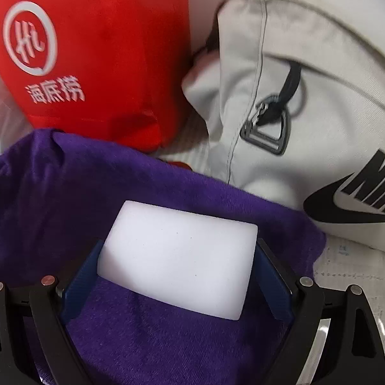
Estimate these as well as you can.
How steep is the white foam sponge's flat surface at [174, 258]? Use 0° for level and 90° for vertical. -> 7°.
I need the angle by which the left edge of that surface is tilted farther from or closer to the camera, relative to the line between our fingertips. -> Farther from the camera by 9°.
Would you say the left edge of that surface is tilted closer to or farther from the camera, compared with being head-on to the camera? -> Farther from the camera.
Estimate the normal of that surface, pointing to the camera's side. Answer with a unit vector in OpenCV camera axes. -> (-0.08, -0.44, -0.89)
